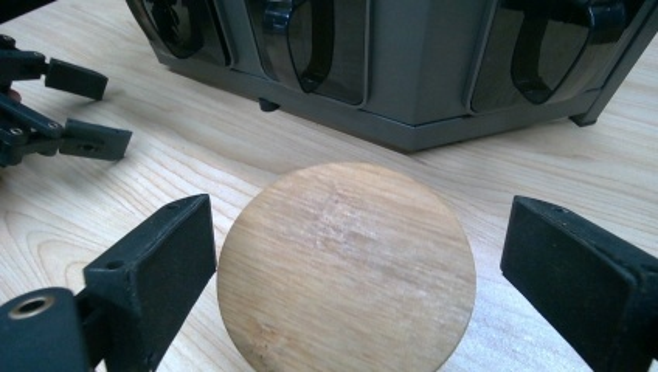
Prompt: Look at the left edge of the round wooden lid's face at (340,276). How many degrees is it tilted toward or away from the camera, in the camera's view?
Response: 3° away from the camera

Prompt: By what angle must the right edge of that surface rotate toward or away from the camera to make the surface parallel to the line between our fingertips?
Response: turn it 5° away from the camera

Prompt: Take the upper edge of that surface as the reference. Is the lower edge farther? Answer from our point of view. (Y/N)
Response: N

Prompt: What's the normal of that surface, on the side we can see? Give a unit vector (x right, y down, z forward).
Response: x=-0.08, y=-0.61, z=-0.78

